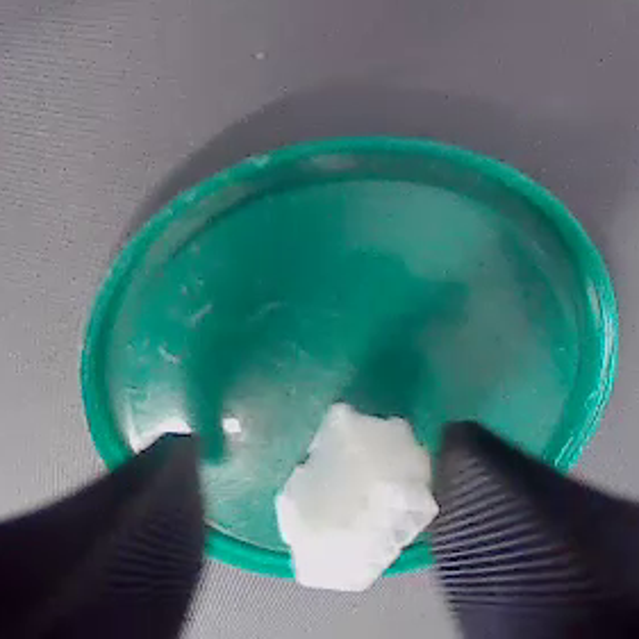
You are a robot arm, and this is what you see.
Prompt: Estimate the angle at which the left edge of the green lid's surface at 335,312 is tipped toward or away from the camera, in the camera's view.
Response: 7 degrees toward

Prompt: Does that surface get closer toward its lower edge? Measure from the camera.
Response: no

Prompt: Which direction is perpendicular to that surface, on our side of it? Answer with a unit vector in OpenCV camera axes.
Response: (0.09, 0.39, -0.92)

